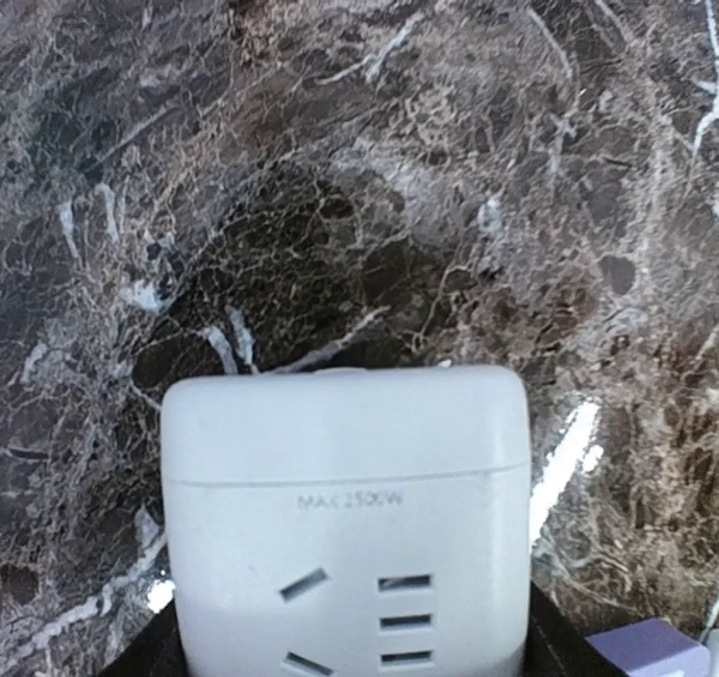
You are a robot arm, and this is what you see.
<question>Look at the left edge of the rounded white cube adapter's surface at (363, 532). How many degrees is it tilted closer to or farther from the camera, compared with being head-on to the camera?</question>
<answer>3° closer</answer>
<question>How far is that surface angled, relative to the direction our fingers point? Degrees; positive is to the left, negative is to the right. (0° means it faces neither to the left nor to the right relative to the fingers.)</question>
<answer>-2</answer>
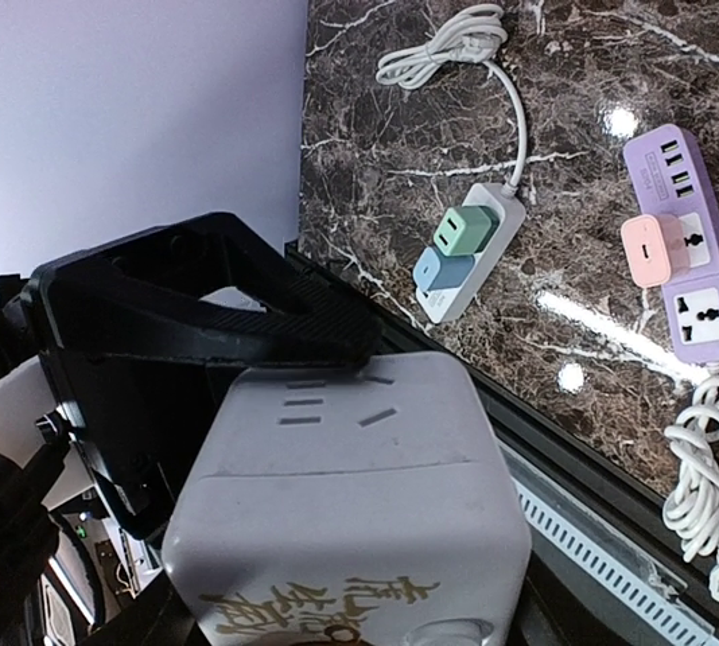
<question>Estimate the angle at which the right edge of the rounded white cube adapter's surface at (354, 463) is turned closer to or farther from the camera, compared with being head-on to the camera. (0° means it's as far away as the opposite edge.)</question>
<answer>5° closer</answer>
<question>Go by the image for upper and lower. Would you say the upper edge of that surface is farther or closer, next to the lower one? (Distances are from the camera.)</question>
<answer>farther</answer>
